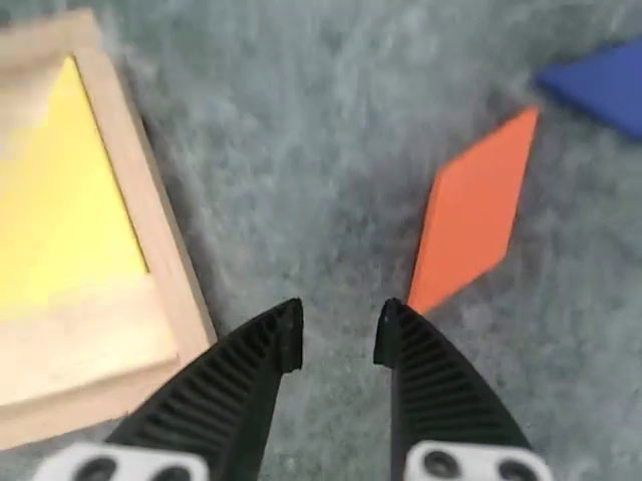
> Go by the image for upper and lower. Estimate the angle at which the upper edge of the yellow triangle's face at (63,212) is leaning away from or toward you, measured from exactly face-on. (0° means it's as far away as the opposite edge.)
8° toward
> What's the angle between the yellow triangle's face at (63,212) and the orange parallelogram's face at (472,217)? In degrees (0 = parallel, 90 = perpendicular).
1°
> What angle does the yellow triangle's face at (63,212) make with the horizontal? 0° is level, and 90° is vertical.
2°
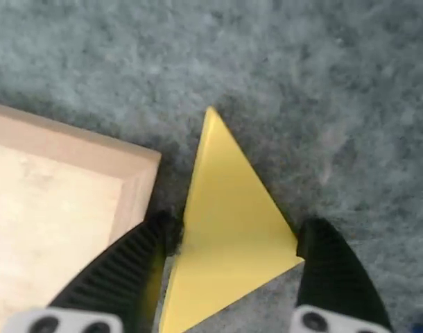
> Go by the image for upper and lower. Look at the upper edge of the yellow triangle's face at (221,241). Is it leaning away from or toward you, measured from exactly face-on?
Toward
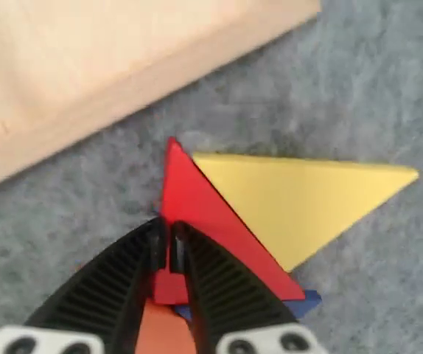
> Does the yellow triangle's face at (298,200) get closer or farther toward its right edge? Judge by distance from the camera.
Farther
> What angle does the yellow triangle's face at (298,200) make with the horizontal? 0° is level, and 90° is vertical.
2°
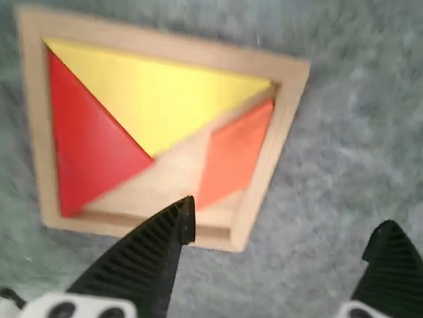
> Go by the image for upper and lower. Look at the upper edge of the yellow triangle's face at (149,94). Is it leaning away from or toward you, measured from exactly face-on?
Toward
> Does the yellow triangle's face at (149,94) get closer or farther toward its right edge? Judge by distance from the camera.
Closer
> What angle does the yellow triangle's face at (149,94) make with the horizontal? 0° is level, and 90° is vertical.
5°
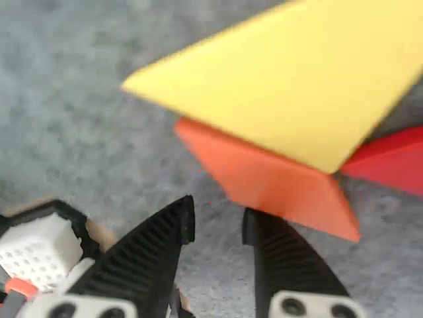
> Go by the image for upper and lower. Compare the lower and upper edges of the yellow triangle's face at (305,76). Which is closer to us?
Upper
